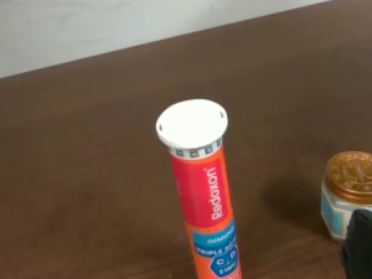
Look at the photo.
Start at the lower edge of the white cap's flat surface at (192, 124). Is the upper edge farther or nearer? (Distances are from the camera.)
farther
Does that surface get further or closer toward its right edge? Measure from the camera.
closer
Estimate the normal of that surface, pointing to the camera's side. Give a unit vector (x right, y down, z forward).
(-0.15, -0.72, -0.68)
